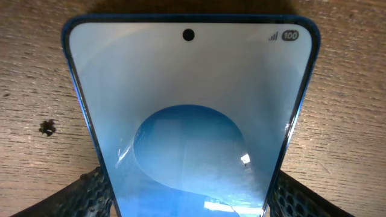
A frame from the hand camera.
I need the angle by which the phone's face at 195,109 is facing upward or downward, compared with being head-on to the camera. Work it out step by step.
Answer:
Normal (right, down, forward): (0.00, 0.44, -0.90)
Result: Down by 26°
